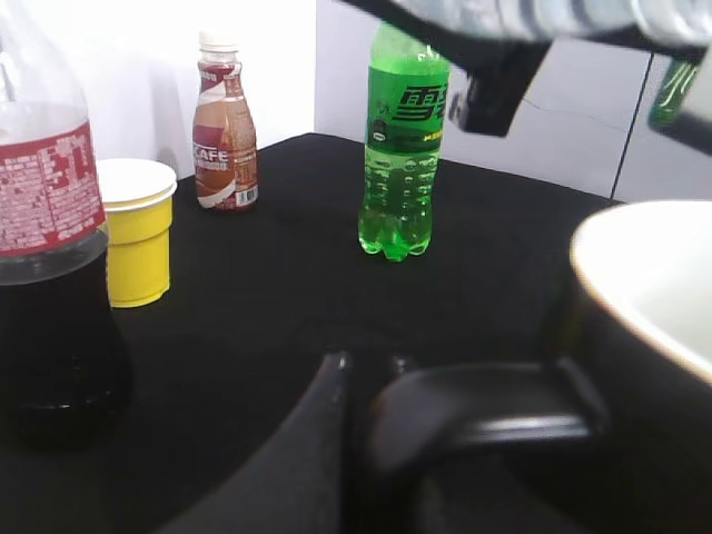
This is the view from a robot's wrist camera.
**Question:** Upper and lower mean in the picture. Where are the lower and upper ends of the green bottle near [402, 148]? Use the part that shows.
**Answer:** [391, 260] and [414, 26]

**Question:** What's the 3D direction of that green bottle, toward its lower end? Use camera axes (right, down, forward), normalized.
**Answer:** (-0.04, 0.81, 0.58)

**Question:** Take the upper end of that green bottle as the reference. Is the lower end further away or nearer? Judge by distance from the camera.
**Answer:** Further away

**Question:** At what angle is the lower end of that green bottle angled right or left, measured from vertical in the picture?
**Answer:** 6 degrees left

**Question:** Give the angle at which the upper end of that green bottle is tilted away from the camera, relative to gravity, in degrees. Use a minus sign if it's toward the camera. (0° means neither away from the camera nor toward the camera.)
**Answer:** -6

